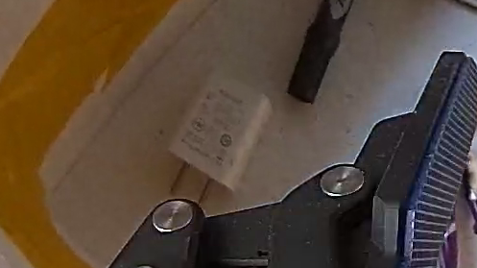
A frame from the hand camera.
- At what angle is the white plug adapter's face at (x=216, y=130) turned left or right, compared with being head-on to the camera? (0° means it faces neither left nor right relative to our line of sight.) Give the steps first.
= Normal (right, down, forward): x=-0.11, y=-0.23, z=-0.97
Result: 8 deg left
